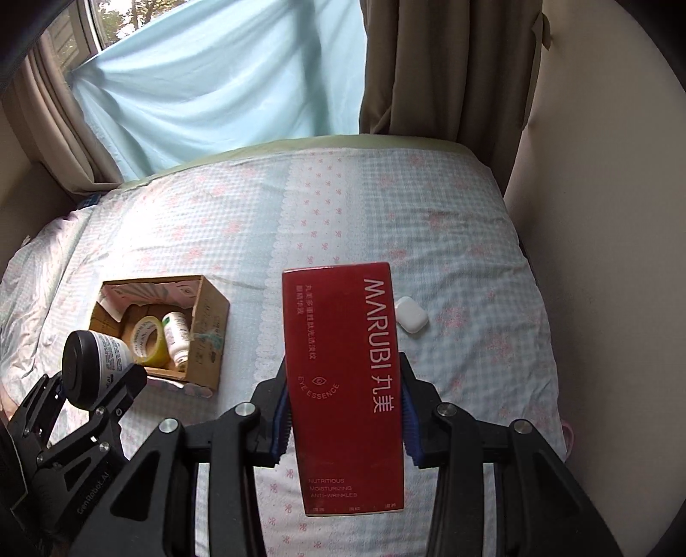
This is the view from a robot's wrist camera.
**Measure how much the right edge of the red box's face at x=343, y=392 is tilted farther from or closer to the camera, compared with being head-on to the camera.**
Closer by 1 degree

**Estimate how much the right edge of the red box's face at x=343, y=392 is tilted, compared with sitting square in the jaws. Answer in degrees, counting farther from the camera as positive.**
-1

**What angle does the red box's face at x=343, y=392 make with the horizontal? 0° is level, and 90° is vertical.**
16 degrees

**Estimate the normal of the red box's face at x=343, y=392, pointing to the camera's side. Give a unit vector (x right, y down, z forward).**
(-0.02, -0.25, -0.97)

